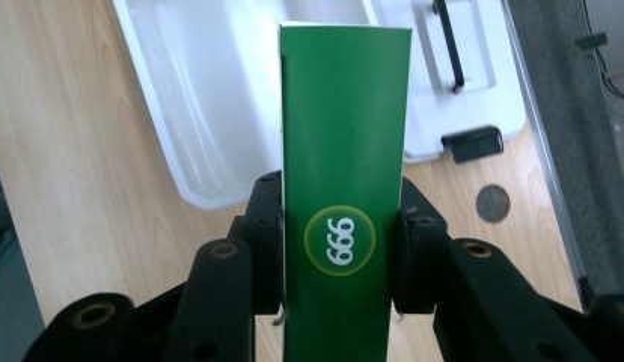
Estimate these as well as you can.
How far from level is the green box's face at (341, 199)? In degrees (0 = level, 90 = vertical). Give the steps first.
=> Normal (right, down, forward): (0.05, 0.21, -0.98)
Up: (0.20, -0.02, -0.98)
Result: 16°
